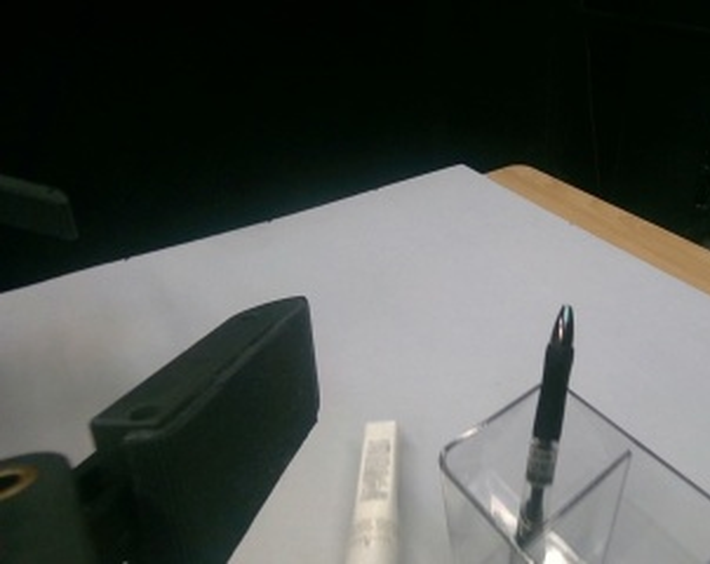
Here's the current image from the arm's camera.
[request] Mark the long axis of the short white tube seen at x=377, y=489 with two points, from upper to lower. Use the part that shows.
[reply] x=382, y=421 and x=372, y=563
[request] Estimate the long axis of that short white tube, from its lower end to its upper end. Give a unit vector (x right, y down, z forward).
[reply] (0.10, -0.53, 0.84)
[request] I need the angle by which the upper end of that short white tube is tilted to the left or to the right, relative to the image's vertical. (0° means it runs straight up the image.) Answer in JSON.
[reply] {"direction": "right", "degrees": 4}
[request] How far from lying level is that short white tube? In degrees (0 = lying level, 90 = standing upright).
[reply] 3°
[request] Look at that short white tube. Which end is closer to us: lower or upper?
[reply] The lower end
